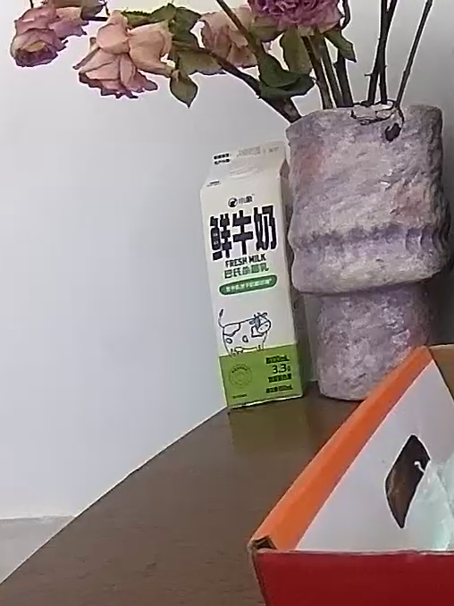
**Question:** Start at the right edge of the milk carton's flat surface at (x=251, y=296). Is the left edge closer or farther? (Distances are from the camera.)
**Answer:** Farther

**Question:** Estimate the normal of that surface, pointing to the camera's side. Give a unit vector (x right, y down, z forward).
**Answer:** x=-0.29, y=0.10, z=-0.95

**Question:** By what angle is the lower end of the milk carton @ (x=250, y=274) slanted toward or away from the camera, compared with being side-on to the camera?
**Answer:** Away by 1 degree

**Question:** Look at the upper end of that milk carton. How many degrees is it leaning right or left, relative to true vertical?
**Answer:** Right by 2 degrees

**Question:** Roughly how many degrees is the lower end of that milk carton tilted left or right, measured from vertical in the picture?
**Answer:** Right by 5 degrees

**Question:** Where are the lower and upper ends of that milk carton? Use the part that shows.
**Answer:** (x=264, y=402) and (x=243, y=146)

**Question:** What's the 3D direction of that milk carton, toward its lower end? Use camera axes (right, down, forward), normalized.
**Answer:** x=0.15, y=0.99, z=0.06

